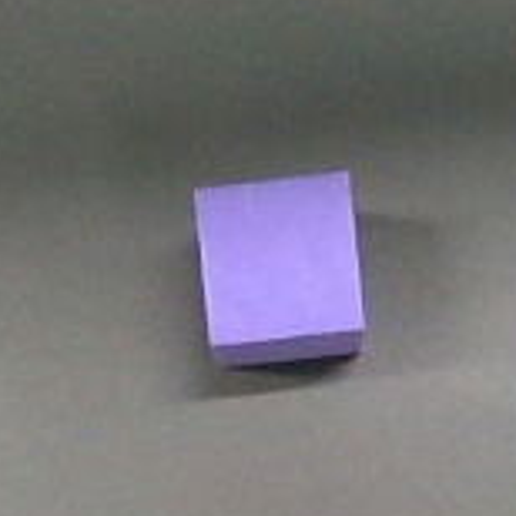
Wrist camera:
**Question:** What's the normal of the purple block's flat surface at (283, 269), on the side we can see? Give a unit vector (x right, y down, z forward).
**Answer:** x=-0.08, y=-0.21, z=-0.97

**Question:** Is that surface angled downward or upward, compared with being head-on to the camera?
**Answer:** Up.

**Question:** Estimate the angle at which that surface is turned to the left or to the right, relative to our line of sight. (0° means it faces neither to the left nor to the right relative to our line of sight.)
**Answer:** Left by 4°.

